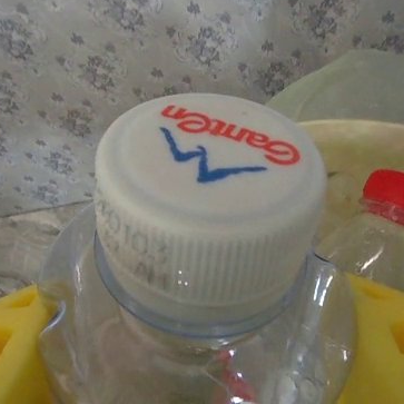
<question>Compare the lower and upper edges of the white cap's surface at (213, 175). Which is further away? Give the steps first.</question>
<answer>Normal (right, down, forward): (0.10, -0.68, -0.73)
Result: Upper</answer>
